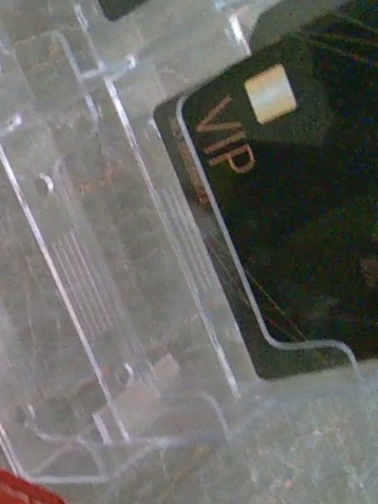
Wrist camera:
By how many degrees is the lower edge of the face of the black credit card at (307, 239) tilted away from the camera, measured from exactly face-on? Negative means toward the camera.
12

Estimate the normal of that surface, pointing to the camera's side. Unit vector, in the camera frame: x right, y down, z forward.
x=-0.24, y=0.21, z=-0.95

